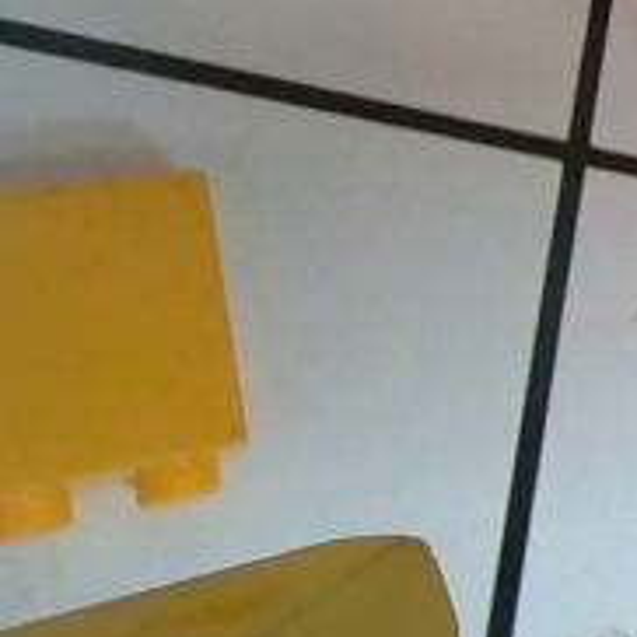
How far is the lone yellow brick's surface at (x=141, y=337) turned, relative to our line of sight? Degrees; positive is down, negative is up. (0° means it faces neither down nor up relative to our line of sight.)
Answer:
-11
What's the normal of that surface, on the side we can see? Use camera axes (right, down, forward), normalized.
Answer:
(0.12, -0.20, -0.97)
